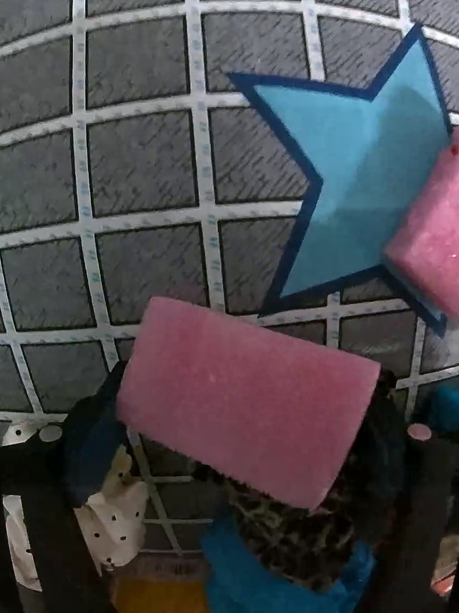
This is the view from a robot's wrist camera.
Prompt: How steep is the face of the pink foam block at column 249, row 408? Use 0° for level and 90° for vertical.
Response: 34 degrees

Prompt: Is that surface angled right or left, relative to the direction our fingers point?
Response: left

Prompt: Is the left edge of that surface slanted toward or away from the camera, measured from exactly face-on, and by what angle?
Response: 6 degrees away

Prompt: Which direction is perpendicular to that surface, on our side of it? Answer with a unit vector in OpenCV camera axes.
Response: (-0.16, -0.23, -0.96)

